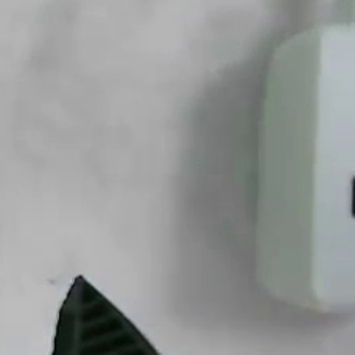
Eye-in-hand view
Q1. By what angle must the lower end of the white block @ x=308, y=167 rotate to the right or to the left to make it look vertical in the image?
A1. Turn it 1° to the right

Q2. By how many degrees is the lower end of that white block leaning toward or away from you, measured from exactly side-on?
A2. 5° away from me

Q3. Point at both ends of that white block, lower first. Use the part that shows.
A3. x=304, y=306 and x=311, y=26

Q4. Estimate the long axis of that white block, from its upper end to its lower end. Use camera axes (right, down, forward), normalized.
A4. [-0.01, 1.00, 0.10]

